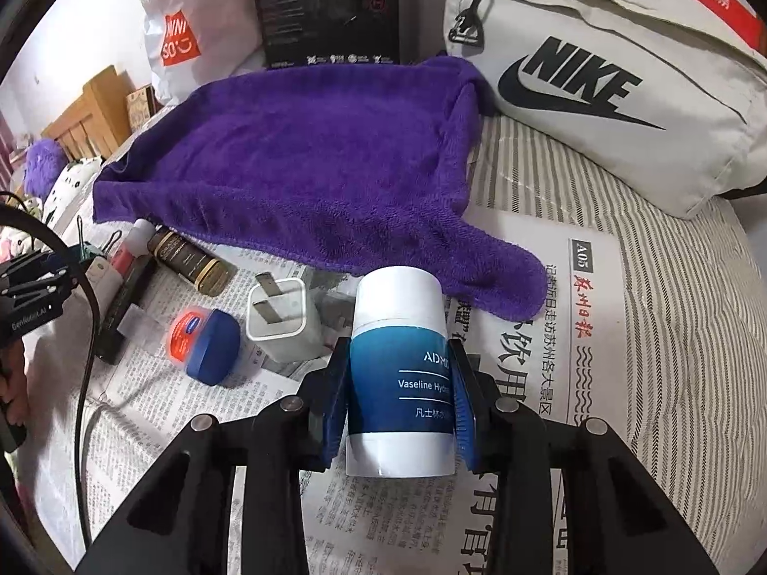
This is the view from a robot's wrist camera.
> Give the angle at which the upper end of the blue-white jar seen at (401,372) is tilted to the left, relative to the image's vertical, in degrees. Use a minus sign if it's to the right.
0
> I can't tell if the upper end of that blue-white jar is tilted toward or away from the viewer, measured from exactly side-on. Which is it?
away from the viewer
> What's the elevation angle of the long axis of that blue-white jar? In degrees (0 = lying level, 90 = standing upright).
2 degrees
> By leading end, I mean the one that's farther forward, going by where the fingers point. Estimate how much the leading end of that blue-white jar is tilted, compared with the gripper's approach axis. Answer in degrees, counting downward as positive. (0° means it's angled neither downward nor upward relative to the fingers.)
-41
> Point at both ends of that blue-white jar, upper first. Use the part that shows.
(400,266) and (401,477)
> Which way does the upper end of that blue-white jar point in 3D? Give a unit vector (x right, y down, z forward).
x=0.03, y=-0.86, z=0.51
